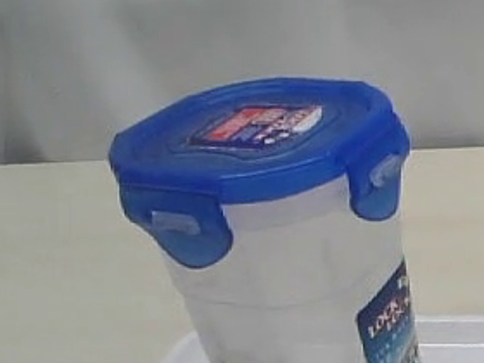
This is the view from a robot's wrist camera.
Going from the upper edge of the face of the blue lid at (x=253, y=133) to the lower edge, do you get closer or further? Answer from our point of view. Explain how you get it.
Normal (right, down, forward): [-0.23, -0.90, -0.38]
Result: closer

